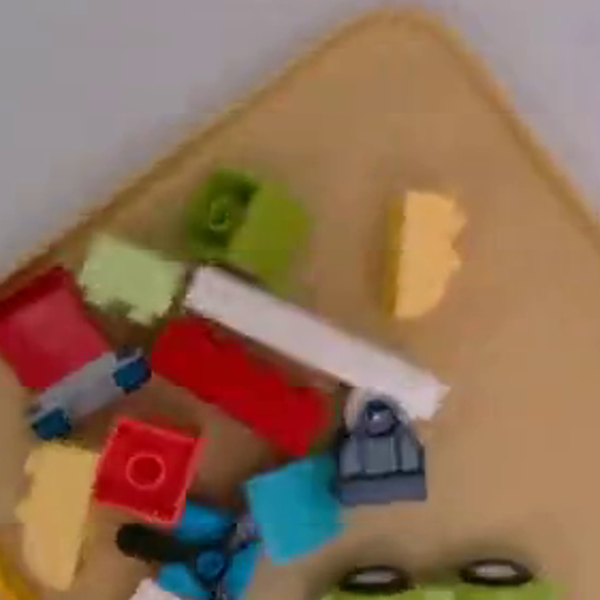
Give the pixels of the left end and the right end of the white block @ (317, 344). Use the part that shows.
(191, 282) and (441, 404)
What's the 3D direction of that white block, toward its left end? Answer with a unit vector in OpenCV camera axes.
[-0.90, -0.44, 0.03]
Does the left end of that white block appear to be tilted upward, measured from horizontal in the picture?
Yes.
